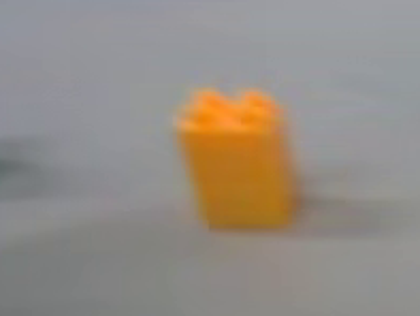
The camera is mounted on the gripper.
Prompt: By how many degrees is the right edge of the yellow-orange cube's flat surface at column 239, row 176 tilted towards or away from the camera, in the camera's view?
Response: Towards by 11 deg

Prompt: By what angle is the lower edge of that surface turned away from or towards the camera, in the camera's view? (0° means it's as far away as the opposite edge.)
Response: Away by 18 deg

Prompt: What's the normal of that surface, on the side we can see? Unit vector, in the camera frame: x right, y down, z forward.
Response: x=-0.20, y=0.30, z=-0.93

